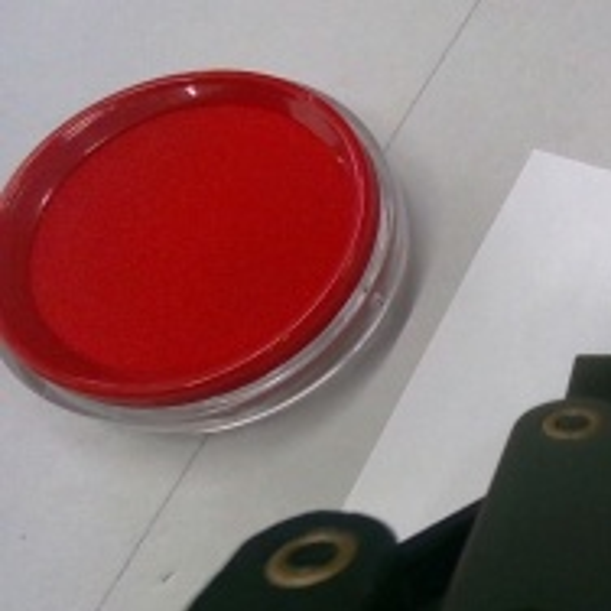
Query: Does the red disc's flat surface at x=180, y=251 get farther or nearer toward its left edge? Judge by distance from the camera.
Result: Farther.
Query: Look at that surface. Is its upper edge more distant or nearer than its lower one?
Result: More distant.
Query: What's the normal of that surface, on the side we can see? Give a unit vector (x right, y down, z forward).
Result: [-0.43, -0.42, -0.80]
